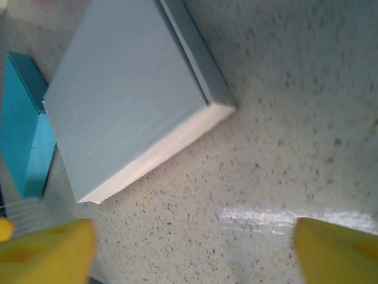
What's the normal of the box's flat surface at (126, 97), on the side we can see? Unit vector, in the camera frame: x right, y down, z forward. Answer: (-0.62, 0.12, -0.78)
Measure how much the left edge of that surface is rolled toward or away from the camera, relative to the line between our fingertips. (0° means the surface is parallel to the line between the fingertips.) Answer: Away from the camera by 37 degrees.
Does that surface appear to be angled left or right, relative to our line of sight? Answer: Left.
